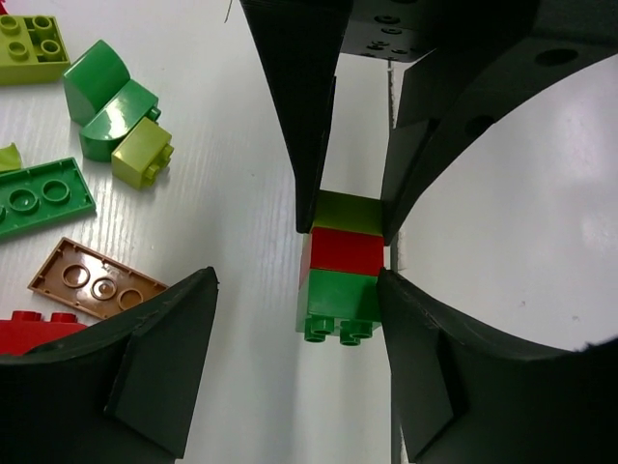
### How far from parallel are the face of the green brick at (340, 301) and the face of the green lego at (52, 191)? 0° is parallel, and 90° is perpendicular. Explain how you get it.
Normal (right, down, forward): [0.16, -0.41, -0.90]
Other normal: [0.45, -0.20, -0.87]
Result: 21 degrees.

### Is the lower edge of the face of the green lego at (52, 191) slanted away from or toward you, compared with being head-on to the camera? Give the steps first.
Normal (right, down, forward): [0.45, -0.20, -0.87]
Result: Toward.

